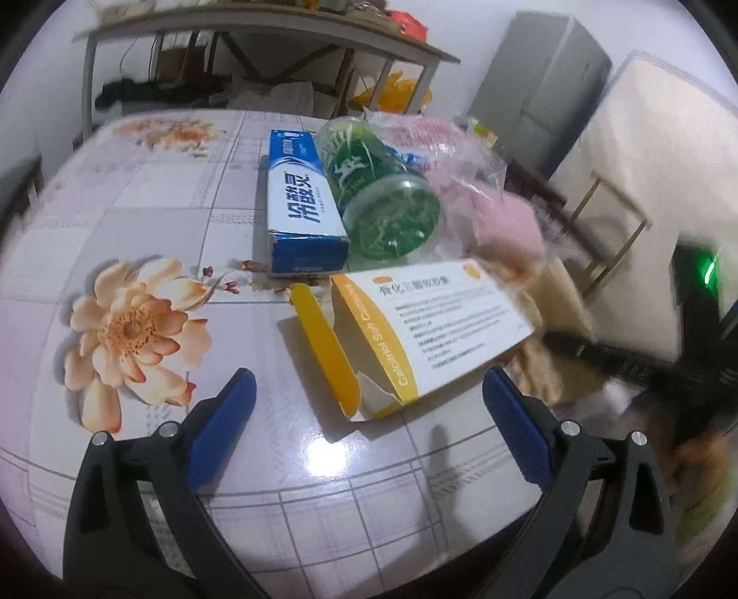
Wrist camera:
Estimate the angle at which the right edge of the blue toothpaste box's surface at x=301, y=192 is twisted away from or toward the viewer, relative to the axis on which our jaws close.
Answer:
away from the viewer by 17 degrees
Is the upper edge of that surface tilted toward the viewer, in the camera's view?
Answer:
no
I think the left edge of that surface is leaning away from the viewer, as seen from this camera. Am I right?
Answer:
no
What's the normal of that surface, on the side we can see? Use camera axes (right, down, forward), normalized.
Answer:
[0.31, -0.65, -0.69]
